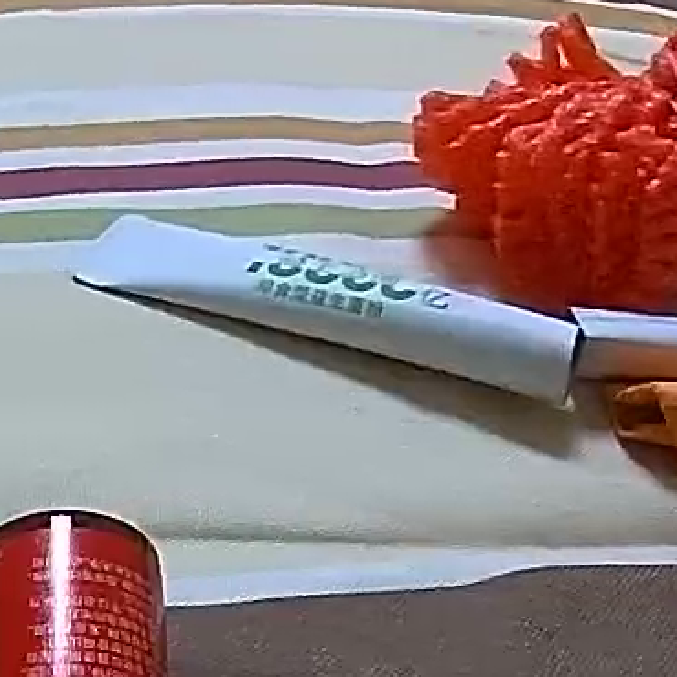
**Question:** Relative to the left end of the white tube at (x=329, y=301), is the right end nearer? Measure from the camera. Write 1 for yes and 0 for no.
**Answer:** 1

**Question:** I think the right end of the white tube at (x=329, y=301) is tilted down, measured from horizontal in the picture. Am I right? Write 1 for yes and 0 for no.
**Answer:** 1

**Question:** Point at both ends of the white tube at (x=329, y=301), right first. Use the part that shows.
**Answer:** (x=577, y=368) and (x=78, y=245)

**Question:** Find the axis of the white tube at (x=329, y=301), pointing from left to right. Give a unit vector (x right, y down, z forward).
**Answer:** x=0.91, y=0.23, z=-0.33

